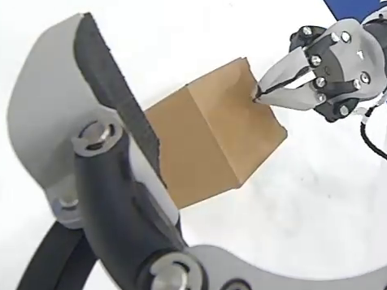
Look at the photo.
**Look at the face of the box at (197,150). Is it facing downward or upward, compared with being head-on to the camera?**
down

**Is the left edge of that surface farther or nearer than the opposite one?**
farther

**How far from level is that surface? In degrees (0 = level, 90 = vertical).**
82°

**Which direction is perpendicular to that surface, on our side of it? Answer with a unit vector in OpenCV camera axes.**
(-0.48, 0.41, -0.78)

